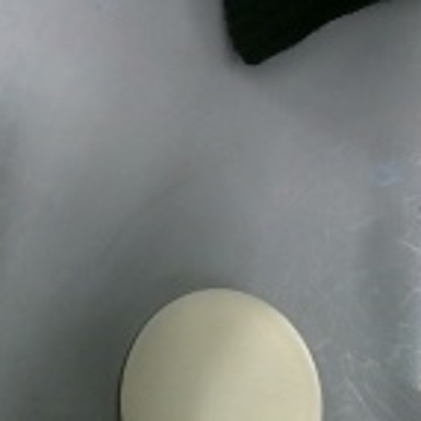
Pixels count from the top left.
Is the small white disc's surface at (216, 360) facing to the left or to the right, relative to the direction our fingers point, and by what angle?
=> 14° to the right
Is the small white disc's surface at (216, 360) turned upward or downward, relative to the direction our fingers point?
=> upward
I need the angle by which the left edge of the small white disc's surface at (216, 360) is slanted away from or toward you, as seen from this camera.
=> 18° toward me
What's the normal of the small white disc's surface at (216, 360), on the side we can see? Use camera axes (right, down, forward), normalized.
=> [0.30, -0.18, -0.94]
